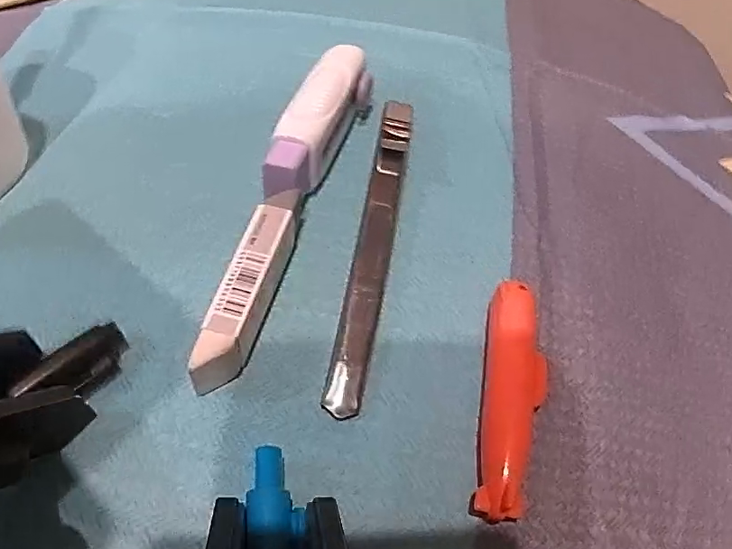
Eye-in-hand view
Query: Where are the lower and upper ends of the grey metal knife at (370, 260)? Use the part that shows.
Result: (337, 419) and (399, 102)
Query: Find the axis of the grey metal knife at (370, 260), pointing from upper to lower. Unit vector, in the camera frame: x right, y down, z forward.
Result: (-0.17, 0.80, -0.57)
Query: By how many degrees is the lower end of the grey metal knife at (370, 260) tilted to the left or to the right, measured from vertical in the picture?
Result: 11° left.
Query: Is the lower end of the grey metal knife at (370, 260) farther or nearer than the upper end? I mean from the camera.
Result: Nearer.
